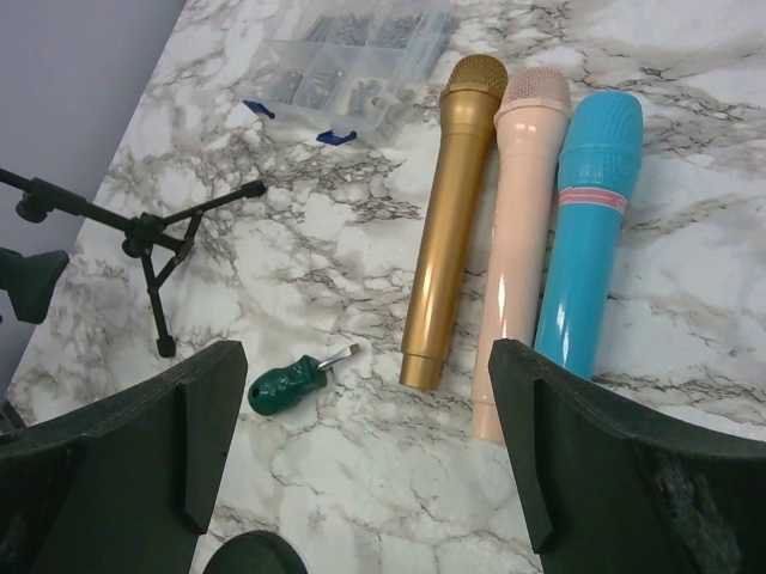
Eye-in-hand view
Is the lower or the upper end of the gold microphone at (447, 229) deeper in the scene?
Upper.
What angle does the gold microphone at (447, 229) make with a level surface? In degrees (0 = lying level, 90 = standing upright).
4°.
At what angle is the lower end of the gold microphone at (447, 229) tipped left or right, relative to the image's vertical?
10° left.
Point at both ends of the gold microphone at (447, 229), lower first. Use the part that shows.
(418, 389) and (479, 54)
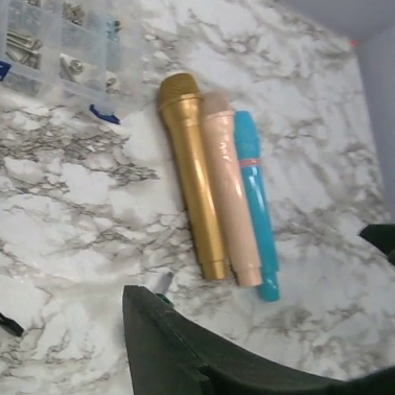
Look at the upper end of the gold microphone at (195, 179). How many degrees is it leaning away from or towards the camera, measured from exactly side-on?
7° away.
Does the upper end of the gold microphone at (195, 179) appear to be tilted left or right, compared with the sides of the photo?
Left.
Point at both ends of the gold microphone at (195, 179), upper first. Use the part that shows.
(173, 75) and (217, 279)
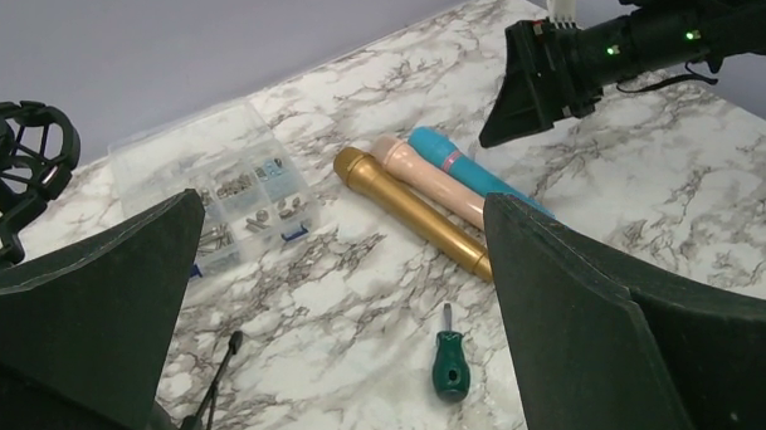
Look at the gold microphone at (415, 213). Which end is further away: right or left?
Left.
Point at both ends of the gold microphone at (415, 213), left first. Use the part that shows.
(337, 154) and (496, 275)
